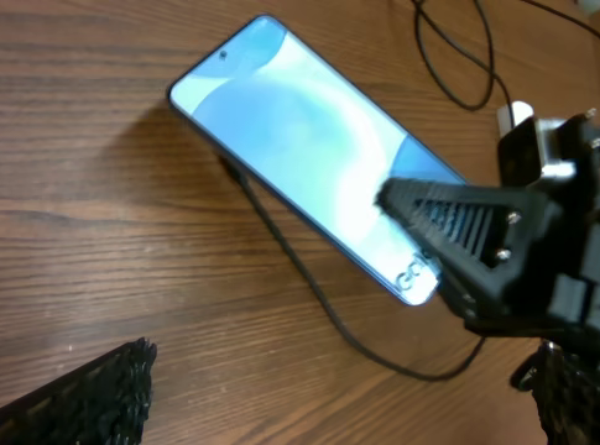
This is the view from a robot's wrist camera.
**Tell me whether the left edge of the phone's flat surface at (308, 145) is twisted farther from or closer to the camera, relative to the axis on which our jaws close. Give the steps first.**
Normal (right, down, forward): (0.14, -0.23, -0.96)
Line between the fingertips: (0.99, 0.01, -0.12)
Result: closer

